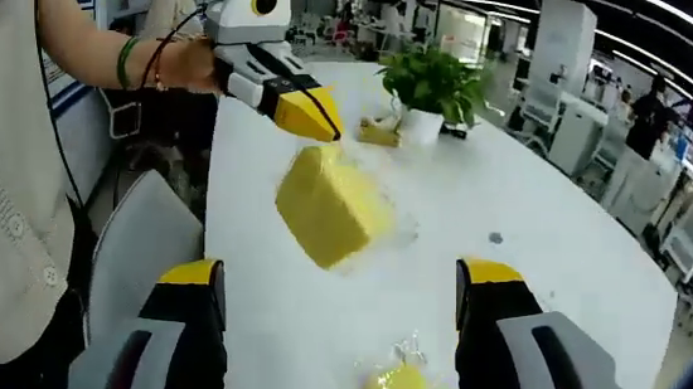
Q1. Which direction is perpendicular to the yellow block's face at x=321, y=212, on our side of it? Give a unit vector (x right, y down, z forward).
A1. (-0.57, 0.17, -0.81)

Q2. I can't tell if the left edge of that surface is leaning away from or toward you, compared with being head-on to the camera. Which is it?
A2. Away

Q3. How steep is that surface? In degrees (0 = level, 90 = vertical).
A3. 70°

